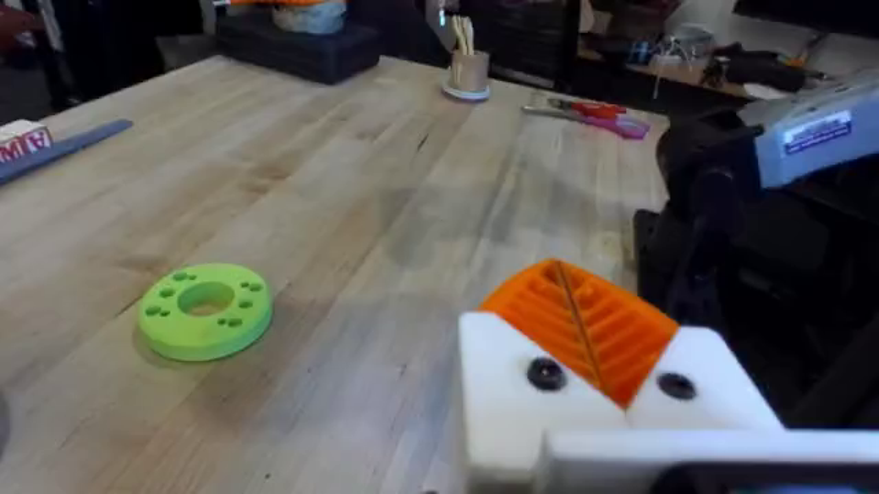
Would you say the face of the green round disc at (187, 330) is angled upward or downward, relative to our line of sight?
Up

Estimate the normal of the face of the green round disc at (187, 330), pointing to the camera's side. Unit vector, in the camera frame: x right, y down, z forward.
[0.12, -0.80, -0.59]

